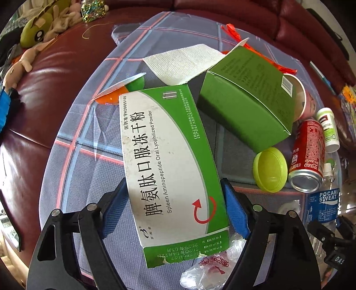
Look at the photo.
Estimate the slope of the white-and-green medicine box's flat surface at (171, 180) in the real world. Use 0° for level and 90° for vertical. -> 4°
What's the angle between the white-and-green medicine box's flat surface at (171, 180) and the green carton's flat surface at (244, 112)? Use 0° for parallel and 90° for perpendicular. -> 88°
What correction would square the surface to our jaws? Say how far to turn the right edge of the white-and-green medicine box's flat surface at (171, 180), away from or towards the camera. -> turn it away from the camera by 1°
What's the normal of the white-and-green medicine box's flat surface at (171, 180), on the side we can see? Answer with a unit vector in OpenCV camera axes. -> [0.02, -0.34, -0.94]
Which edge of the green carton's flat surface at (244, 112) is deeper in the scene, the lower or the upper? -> lower
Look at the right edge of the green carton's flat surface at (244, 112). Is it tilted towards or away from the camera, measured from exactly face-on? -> towards
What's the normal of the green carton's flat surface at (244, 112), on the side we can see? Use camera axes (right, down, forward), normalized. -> [-0.60, 0.74, -0.31]
